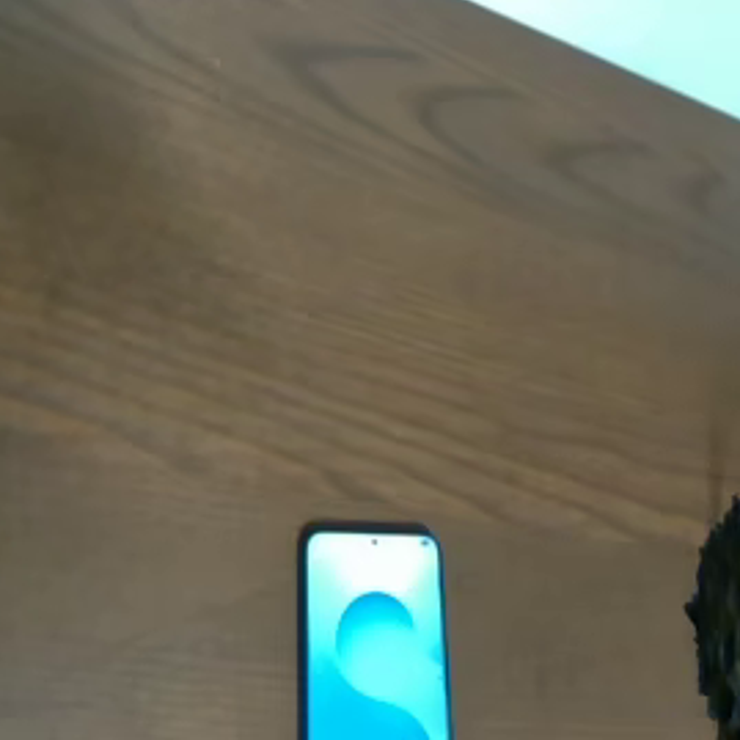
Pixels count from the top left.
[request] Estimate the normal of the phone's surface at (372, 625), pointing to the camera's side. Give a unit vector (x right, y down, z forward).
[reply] [0.45, -0.24, -0.86]
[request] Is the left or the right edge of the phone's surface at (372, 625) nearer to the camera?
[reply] Left
